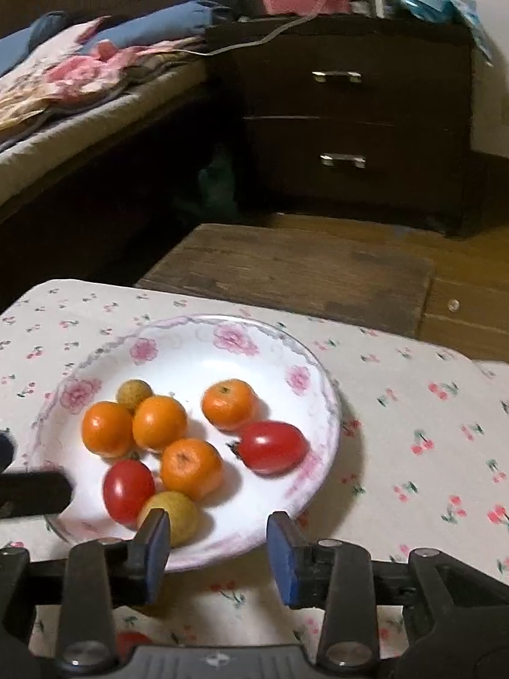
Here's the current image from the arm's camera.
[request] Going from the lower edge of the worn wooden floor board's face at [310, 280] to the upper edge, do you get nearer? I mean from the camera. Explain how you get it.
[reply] Normal (right, down, forward): [-0.11, -0.75, -0.65]
Result: Nope
